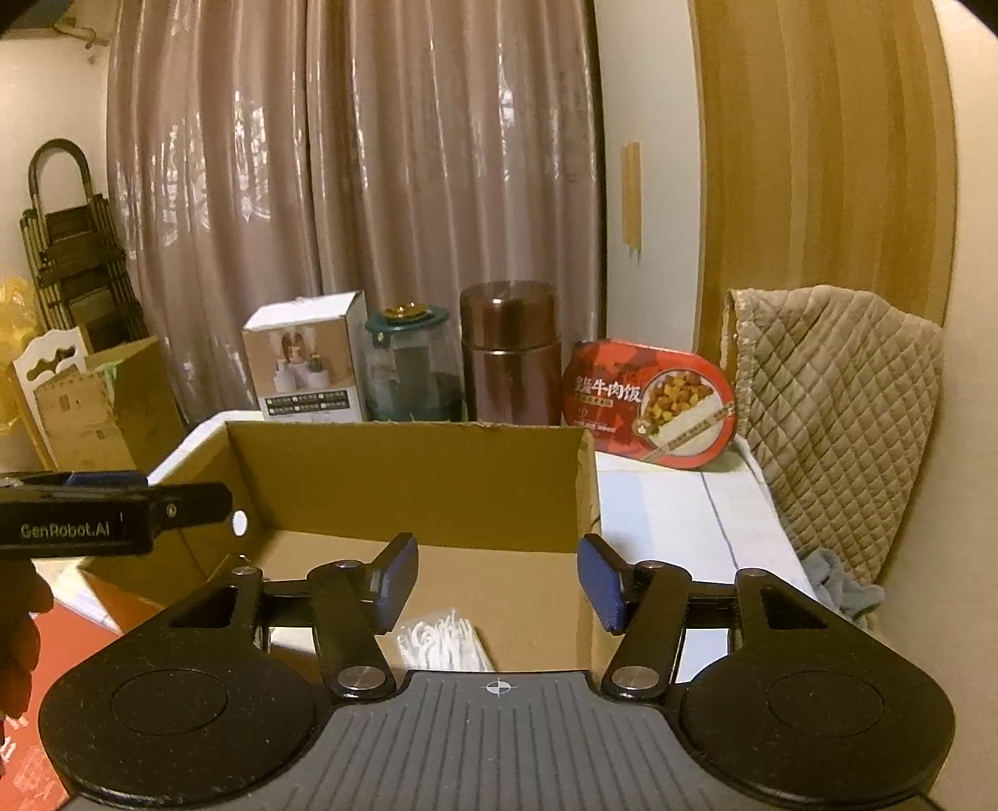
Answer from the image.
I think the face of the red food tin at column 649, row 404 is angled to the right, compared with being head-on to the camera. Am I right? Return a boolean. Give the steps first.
Normal (right, down, forward): [-0.51, 0.14, -0.85]
Result: False
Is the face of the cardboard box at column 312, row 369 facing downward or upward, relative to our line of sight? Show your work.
Normal (right, down, forward): [0.10, 0.42, -0.90]
Result: Down.
